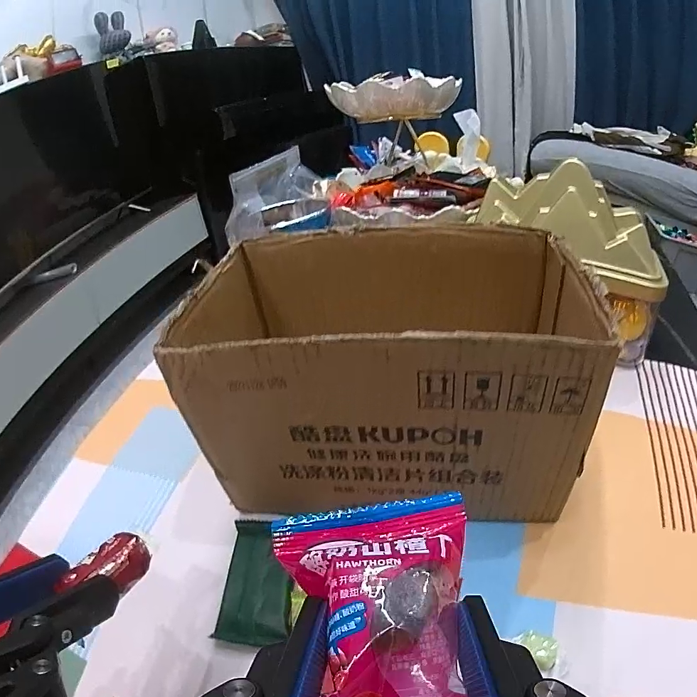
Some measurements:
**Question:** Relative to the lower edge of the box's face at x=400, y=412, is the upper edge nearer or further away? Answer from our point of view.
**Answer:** Nearer.

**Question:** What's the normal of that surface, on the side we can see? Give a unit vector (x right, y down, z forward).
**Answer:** (-0.16, 0.60, -0.79)

